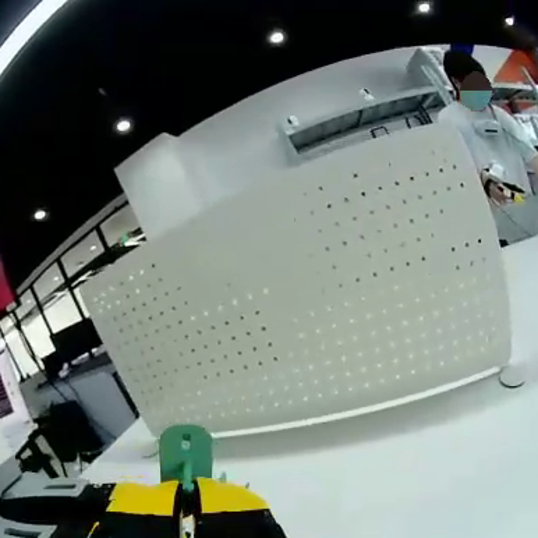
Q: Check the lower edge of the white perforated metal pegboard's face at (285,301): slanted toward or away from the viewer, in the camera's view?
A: away
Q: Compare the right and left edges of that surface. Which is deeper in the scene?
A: left
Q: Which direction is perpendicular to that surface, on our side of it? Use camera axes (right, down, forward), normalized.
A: [-0.18, 0.14, -0.97]
